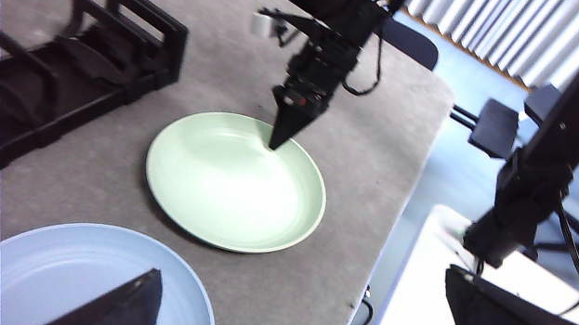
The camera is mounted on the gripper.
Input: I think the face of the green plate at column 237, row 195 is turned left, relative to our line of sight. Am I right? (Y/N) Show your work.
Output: Normal (right, down, forward): [0.36, -0.65, -0.67]
Result: N
